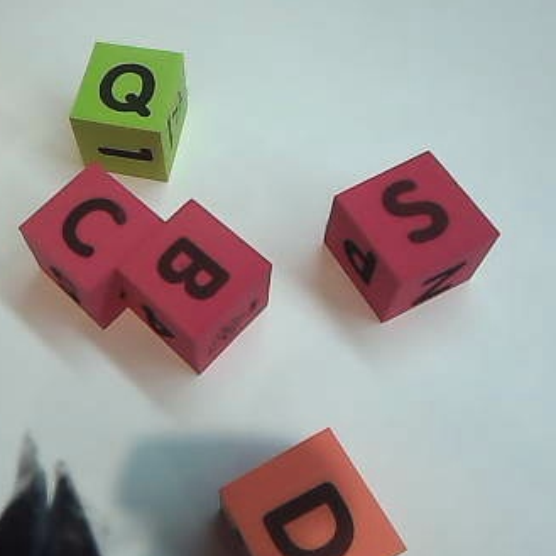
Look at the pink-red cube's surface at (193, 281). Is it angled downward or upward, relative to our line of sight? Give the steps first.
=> Normal (right, down, forward): [0.06, -0.40, -0.92]
Result: Upward
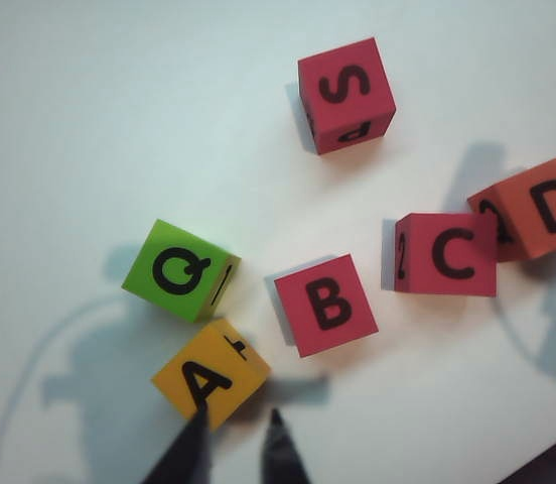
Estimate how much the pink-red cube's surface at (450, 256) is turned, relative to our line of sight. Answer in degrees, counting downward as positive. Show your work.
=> Normal (right, down, forward): [-0.08, -0.09, -0.99]
Result: -4
